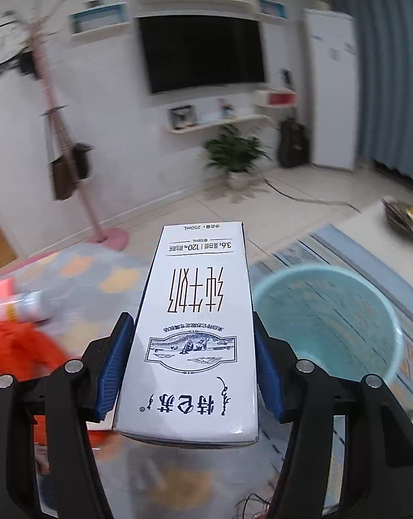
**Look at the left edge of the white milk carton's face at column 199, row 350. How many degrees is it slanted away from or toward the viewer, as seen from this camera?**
away by 8 deg

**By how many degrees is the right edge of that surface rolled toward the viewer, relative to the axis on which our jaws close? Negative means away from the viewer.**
9

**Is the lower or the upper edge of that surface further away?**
upper

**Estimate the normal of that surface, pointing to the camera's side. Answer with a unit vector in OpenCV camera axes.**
(-0.11, -0.74, -0.67)

